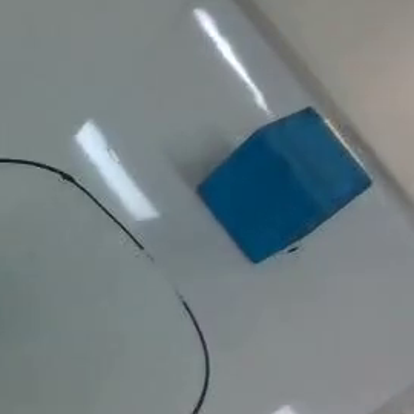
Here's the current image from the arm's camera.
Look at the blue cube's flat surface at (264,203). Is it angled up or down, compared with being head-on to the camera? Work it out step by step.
Normal (right, down, forward): [-0.54, 0.28, -0.80]
Result: down

